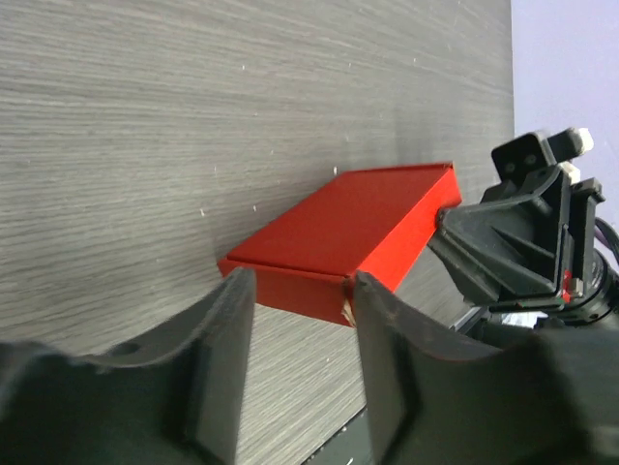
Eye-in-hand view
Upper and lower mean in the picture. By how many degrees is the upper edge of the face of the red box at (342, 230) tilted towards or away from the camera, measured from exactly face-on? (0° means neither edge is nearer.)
away from the camera by 65 deg

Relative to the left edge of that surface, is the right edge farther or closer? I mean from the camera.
closer

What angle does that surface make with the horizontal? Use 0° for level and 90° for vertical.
87 deg

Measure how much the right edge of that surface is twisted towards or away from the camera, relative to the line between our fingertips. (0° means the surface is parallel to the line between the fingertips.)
towards the camera by 16 deg

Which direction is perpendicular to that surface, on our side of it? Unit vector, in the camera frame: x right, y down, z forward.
x=-0.27, y=-0.88, z=-0.40

